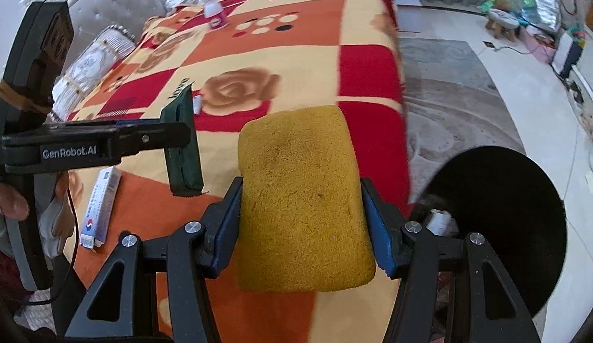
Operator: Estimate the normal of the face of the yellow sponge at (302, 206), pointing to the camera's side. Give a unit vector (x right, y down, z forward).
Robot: [-0.19, -0.38, -0.90]
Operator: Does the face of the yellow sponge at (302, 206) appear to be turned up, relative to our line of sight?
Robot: yes
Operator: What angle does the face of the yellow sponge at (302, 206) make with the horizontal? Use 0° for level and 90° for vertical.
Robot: 8 deg
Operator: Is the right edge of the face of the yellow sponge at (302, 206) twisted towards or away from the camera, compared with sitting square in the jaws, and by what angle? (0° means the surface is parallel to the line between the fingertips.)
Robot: 11 deg towards
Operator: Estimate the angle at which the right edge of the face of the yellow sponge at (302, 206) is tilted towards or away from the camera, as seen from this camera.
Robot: 10 deg towards
